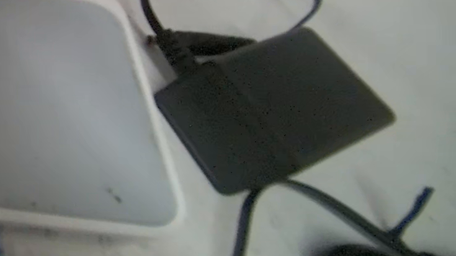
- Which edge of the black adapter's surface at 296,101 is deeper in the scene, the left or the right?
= right
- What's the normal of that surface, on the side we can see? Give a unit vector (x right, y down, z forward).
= [0.69, -0.42, -0.59]
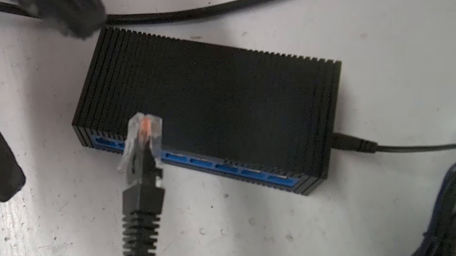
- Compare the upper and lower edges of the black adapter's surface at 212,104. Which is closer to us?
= lower
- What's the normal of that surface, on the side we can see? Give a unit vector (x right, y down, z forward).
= [0.15, -0.44, -0.89]
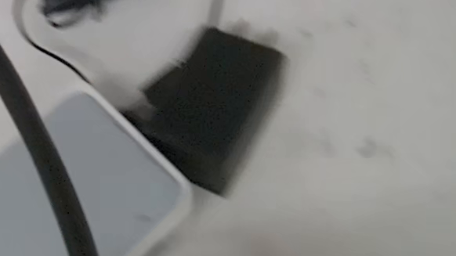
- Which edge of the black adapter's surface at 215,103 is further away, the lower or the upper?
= upper
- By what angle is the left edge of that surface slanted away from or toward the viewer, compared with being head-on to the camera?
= 5° away
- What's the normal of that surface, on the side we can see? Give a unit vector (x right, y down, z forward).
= [-0.05, -0.52, -0.85]
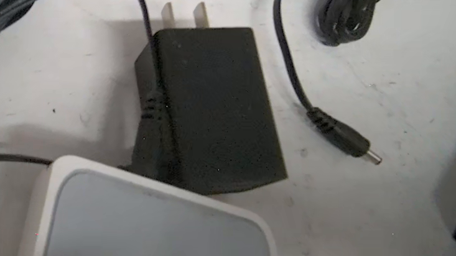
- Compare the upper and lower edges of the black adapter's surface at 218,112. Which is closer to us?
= lower
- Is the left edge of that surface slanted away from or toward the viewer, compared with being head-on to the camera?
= toward
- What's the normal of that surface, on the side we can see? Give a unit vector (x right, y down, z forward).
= [0.56, -0.29, -0.78]
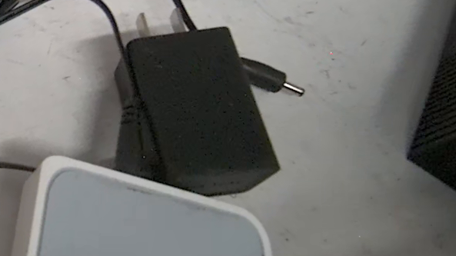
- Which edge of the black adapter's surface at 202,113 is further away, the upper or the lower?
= upper
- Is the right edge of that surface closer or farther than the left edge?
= farther
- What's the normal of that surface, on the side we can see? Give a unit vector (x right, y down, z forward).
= [0.41, -0.38, -0.83]
